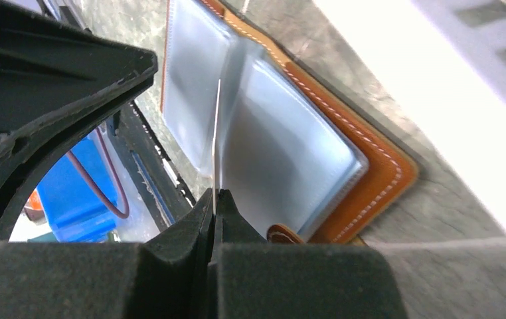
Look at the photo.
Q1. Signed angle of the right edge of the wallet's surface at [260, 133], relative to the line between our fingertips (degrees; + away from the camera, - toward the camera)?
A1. -52

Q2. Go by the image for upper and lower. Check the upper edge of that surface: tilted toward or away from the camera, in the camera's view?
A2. toward

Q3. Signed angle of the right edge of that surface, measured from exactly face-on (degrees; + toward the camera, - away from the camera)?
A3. 49

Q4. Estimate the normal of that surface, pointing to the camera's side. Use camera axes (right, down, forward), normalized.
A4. x=-0.75, y=0.31, z=-0.59

